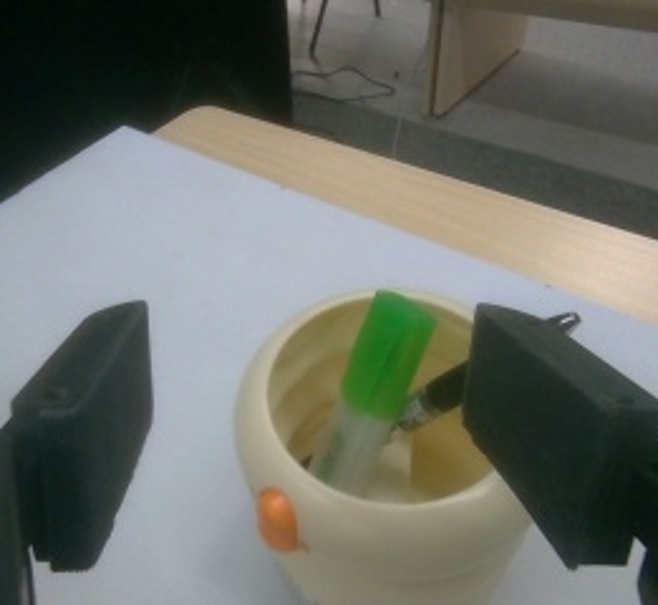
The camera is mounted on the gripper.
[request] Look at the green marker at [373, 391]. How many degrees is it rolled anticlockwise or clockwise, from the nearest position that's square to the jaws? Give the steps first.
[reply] Ends: upper [411, 298]; lower [335, 486]
Axis, lower to upper (right, down, forward): (0.34, -0.93, -0.16)
Fingers: (-0.12, -0.31, 0.94)
Result: 18° clockwise.
